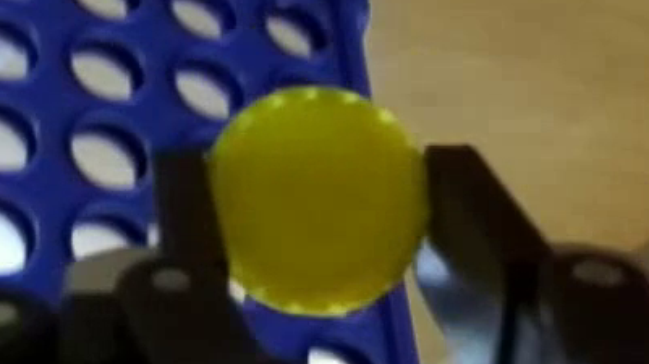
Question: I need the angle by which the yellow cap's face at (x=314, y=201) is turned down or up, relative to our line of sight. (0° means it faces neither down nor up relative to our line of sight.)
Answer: 2° down

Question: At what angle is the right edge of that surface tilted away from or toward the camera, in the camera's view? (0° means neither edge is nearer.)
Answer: 5° away

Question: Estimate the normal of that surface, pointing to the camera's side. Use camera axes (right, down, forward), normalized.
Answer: [0.10, 0.02, -0.99]

